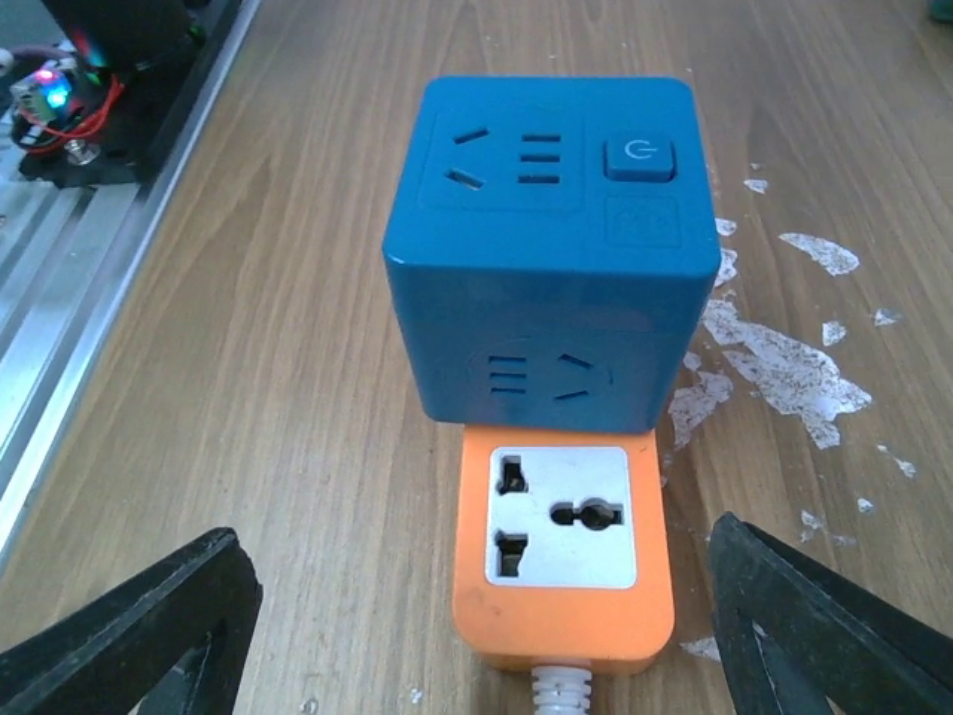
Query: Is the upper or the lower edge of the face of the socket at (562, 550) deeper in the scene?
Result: the upper edge
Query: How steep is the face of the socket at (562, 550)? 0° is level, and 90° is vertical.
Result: 1°
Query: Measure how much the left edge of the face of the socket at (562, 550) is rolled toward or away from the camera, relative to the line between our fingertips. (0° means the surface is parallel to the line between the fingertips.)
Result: 7° away from the camera
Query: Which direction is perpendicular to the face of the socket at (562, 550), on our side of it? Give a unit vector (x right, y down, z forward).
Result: (-0.14, -0.54, -0.83)
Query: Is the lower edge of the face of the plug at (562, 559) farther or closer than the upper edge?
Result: closer
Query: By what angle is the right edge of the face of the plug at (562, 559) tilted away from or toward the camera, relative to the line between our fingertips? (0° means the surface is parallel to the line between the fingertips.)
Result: 7° toward the camera
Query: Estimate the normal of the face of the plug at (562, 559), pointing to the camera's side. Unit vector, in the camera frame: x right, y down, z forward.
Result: (-0.13, -0.54, -0.83)
